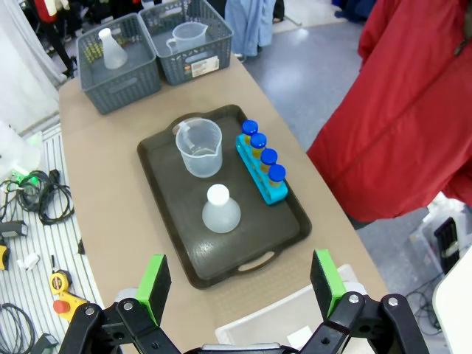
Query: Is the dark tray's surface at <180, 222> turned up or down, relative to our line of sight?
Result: up
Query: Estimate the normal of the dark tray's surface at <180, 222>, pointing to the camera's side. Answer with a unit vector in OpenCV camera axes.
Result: (0.00, -0.41, -0.91)
